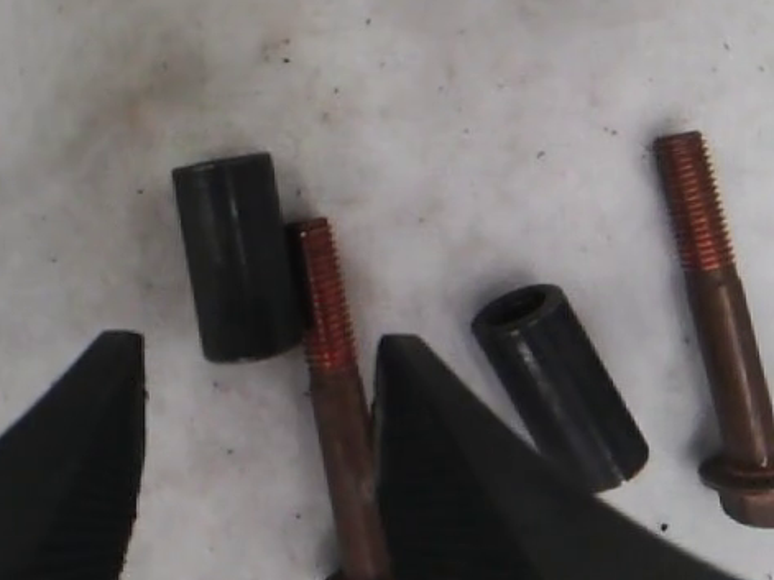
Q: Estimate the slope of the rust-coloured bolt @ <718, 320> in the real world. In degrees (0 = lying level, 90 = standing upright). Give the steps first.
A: Ends: lower <750, 525>; upper <686, 133>
Axis, upper to lower (right, down, forward): x=0.14, y=0.98, z=0.16
Up: x=0.32, y=0.13, z=-0.94
Result: 2 deg.
